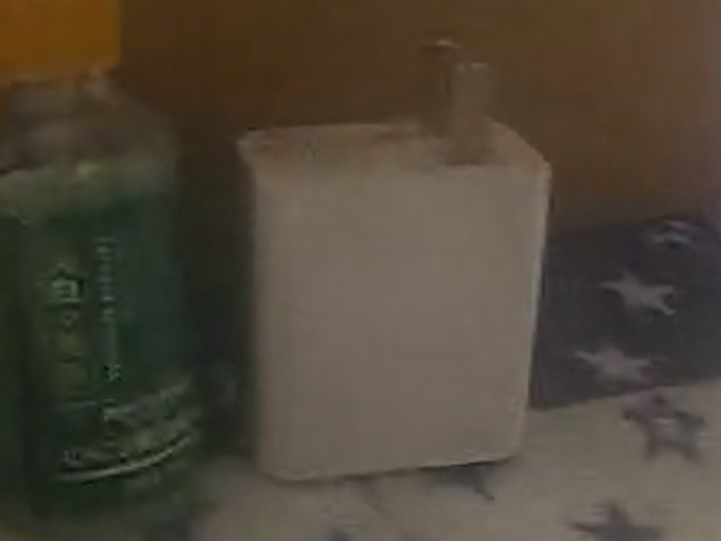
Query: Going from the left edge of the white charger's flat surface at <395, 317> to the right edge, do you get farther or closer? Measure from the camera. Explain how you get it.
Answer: Normal (right, down, forward): x=0.28, y=0.35, z=-0.89
Result: Farther
